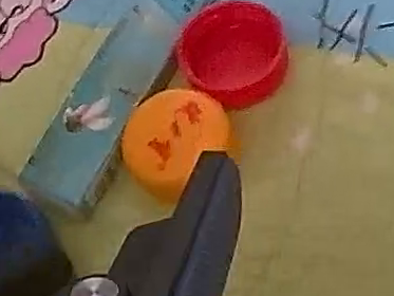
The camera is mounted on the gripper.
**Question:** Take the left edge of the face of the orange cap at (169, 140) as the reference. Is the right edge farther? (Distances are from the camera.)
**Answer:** Nope

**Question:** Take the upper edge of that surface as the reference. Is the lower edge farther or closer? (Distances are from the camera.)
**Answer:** Closer

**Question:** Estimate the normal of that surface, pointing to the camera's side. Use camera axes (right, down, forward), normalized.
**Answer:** x=-0.29, y=-0.43, z=-0.86

